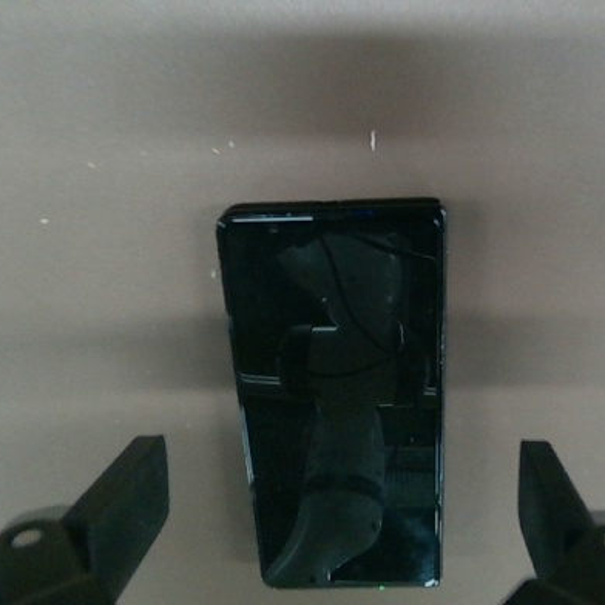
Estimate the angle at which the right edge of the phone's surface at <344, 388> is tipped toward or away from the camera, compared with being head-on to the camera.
Toward by 2°.

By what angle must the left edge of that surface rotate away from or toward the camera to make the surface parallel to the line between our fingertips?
Turn it away from the camera by 1°.

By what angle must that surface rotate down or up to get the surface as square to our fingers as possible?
Turn it up by 14°.

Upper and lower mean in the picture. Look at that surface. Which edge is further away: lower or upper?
Lower.

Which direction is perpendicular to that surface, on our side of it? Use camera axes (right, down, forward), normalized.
[-0.10, 0.45, -0.89]

